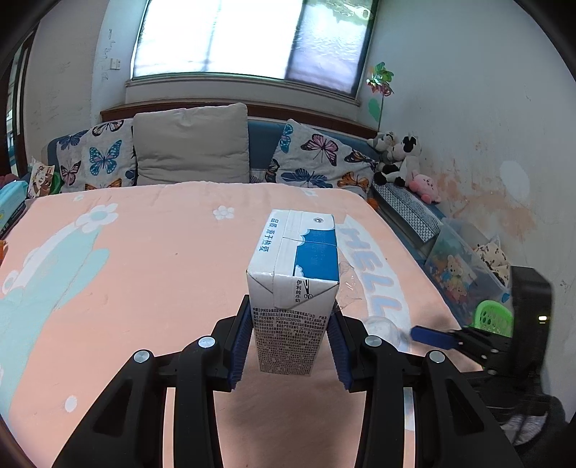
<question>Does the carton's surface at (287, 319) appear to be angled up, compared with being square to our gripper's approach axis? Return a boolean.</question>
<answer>False</answer>
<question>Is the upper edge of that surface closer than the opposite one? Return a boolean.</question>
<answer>True</answer>
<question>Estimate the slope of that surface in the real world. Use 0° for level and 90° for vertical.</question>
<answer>86°</answer>
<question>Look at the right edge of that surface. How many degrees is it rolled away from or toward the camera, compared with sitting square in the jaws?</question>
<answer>6° toward the camera</answer>
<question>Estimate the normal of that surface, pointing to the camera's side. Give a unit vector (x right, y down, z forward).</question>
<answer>[-0.10, 0.51, -0.85]</answer>
